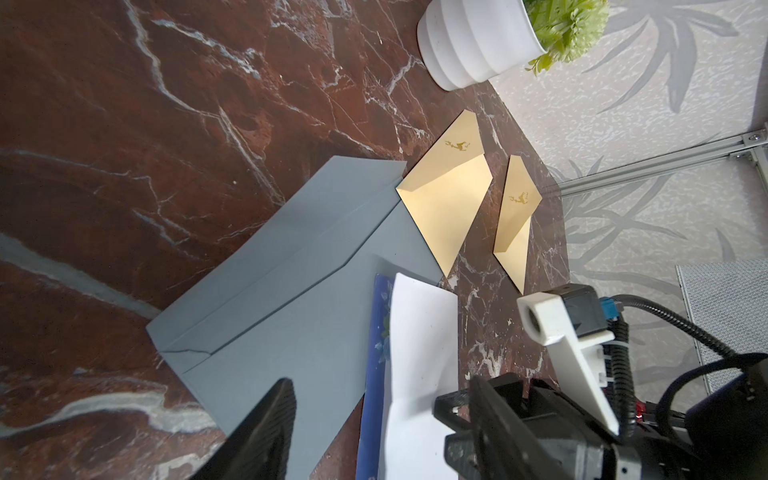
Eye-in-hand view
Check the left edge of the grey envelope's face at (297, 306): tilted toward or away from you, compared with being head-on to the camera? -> toward
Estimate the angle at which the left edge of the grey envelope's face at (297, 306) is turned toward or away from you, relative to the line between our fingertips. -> toward by 44 degrees
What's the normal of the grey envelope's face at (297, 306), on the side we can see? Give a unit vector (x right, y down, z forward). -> [0.70, -0.15, -0.70]
